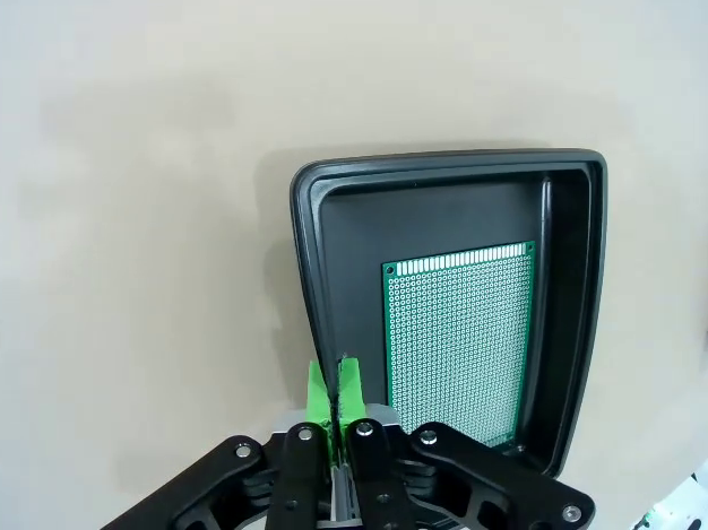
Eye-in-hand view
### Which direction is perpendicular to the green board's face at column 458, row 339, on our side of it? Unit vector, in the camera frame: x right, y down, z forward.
x=0.25, y=0.26, z=-0.93

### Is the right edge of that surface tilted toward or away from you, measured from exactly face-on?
away

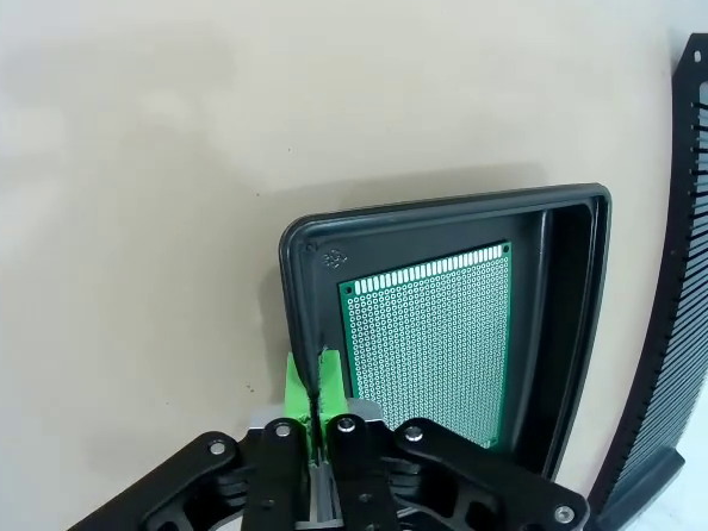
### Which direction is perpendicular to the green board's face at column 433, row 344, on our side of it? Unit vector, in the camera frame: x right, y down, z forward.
x=0.40, y=0.31, z=-0.87

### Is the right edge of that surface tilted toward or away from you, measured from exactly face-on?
away

